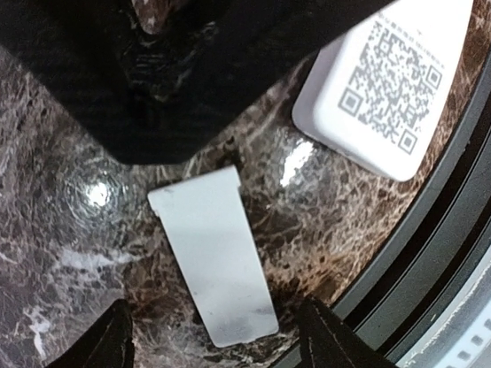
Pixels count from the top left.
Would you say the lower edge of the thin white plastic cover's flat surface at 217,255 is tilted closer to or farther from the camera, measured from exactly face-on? farther
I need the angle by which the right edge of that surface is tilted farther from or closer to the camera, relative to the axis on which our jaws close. 1° farther
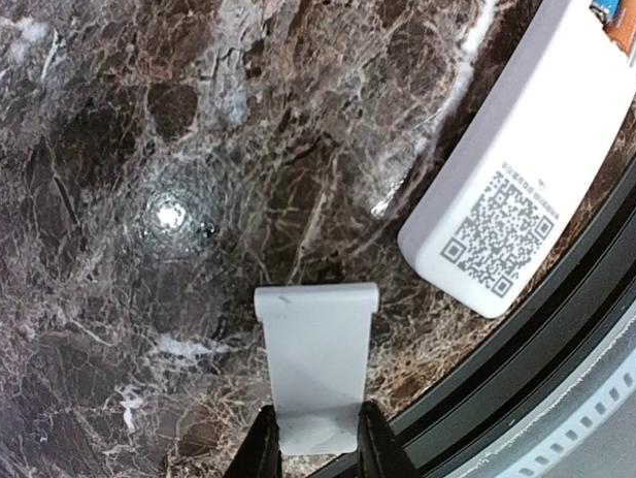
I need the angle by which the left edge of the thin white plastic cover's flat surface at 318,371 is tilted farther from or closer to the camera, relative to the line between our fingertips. 2° closer
